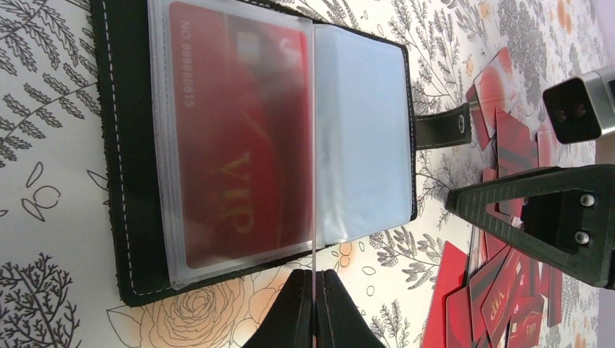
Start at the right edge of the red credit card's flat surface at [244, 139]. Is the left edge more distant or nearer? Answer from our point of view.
Nearer
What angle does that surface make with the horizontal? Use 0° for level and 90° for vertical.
4 degrees
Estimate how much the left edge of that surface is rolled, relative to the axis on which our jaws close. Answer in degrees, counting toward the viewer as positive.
36
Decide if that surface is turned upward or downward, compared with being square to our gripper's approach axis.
Up
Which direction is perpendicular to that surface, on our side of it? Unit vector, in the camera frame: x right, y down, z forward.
(0.57, 0.01, -0.82)
